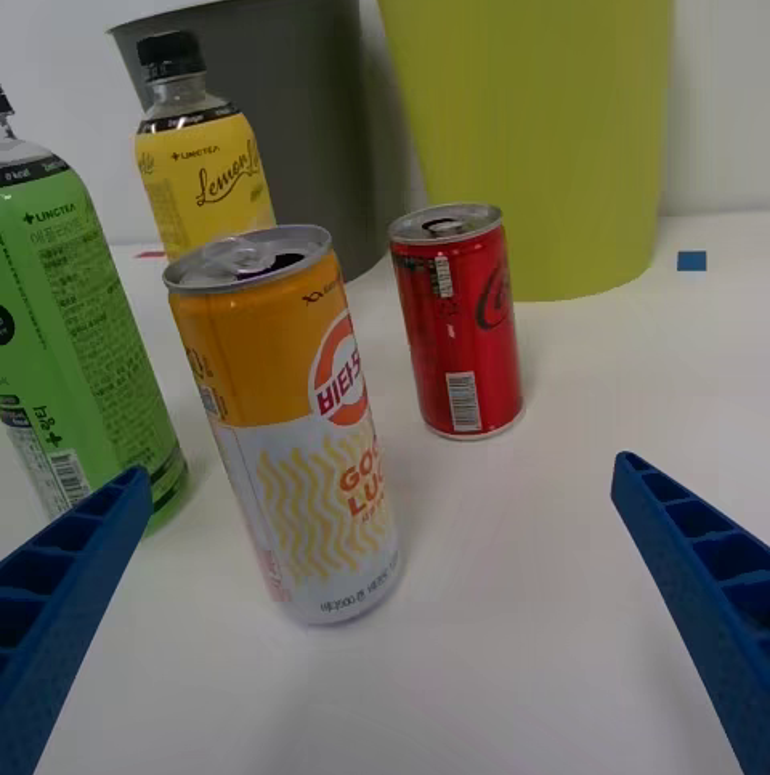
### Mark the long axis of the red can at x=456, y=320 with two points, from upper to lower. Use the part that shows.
x=437, y=206 and x=475, y=437

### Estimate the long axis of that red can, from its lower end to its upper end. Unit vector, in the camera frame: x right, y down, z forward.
[-0.19, -0.85, -0.49]

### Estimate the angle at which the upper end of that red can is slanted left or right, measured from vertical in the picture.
9 deg left

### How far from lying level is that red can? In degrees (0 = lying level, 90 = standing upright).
89 deg

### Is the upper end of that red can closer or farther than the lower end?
closer

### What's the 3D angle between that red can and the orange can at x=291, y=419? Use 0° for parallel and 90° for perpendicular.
1 deg

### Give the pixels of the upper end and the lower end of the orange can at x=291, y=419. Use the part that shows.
x=239, y=235 and x=347, y=618

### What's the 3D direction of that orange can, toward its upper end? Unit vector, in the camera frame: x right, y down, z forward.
[-0.18, -0.84, -0.51]

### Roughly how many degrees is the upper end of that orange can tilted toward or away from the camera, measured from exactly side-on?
34 deg toward the camera

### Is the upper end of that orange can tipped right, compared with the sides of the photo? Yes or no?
no

